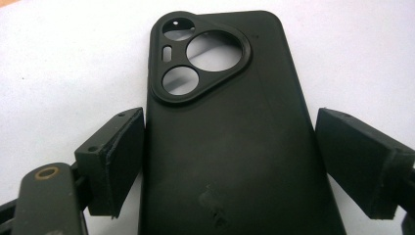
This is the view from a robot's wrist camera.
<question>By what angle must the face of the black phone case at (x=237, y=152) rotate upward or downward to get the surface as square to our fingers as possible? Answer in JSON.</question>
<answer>{"turn": "down", "degrees": 41}</answer>
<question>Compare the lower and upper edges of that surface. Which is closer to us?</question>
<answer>Lower.</answer>
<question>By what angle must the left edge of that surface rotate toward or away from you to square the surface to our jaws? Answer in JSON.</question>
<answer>{"turn": "toward", "degrees": 2}</answer>
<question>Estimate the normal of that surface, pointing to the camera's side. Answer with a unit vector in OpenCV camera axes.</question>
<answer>(-0.03, -0.39, -0.92)</answer>
